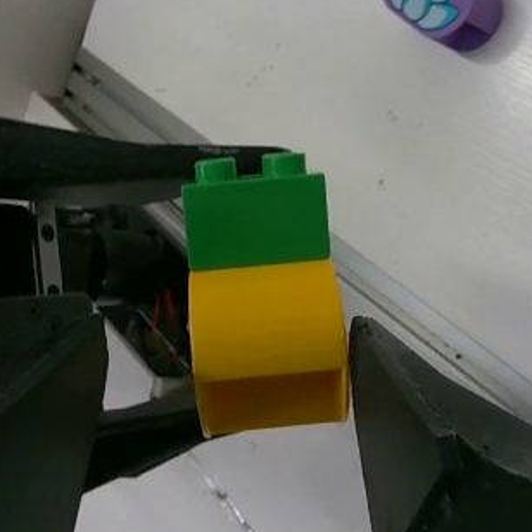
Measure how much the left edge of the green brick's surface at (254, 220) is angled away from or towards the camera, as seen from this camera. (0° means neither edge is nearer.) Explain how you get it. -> Normal (right, down, forward): x=0.04, y=0.08, z=-1.00
Result: 2 degrees towards
